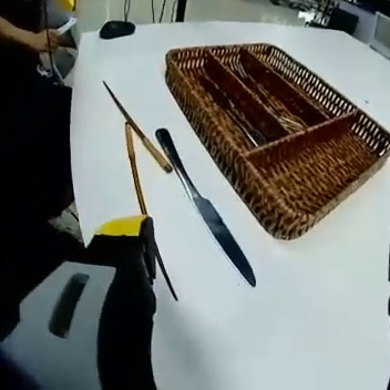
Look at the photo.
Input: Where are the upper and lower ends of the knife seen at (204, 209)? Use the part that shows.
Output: (158, 129) and (259, 283)
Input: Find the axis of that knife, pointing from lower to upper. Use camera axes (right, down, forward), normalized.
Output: (-0.46, -0.77, 0.44)
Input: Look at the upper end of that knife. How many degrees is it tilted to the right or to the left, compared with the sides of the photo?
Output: Left by 33 deg
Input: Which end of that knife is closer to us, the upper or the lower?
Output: Lower
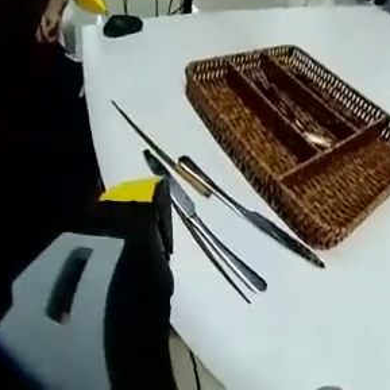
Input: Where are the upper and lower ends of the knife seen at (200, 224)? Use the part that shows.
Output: (148, 148) and (263, 291)
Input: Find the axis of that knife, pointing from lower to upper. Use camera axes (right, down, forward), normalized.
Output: (-0.54, -0.72, 0.45)
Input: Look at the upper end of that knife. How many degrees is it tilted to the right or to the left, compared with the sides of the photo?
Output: Left by 39 deg
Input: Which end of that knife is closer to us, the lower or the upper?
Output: Lower
